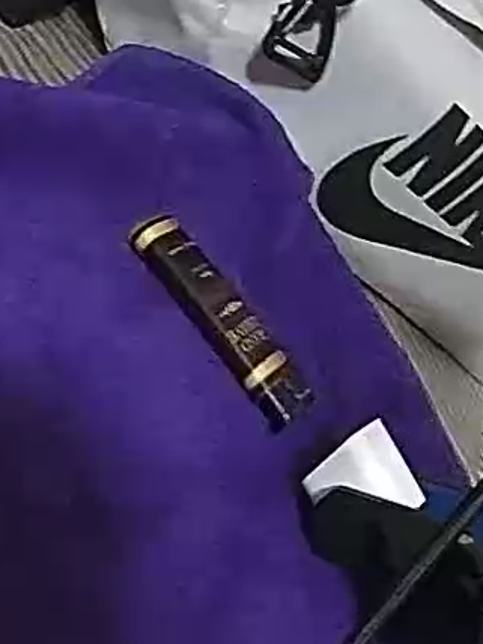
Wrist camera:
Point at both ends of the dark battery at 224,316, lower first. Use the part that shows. 298,417 and 143,219
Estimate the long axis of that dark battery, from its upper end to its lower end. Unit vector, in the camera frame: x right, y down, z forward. [0.65, 0.75, -0.11]
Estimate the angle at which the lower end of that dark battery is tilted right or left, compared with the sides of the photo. 38° right.
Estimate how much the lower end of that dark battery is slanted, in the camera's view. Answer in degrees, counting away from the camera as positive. -7
